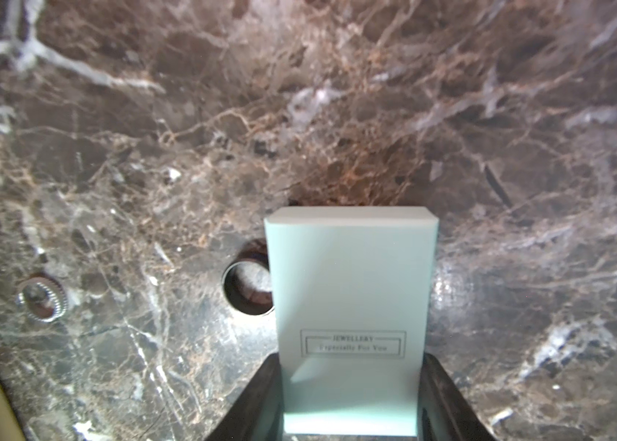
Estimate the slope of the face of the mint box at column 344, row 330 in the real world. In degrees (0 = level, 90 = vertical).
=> 3 degrees
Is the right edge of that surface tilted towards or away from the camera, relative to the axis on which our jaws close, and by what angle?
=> 0 degrees
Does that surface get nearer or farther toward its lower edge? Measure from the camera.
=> Farther
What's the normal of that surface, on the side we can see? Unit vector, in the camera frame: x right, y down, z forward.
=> x=-0.17, y=0.25, z=-0.95
